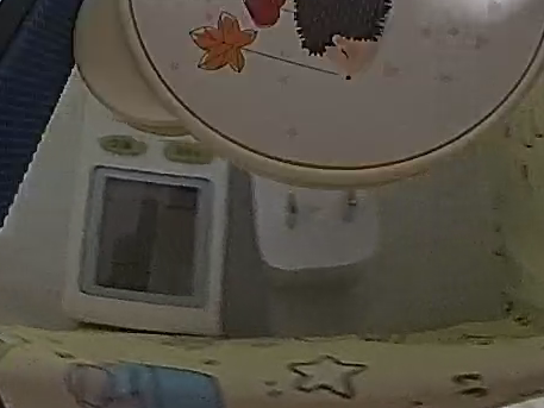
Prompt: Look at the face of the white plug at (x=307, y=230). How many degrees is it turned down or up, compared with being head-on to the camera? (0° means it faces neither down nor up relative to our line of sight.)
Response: 8 deg up.

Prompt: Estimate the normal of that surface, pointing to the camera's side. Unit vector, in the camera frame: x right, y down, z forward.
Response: (-0.02, -0.17, -0.98)

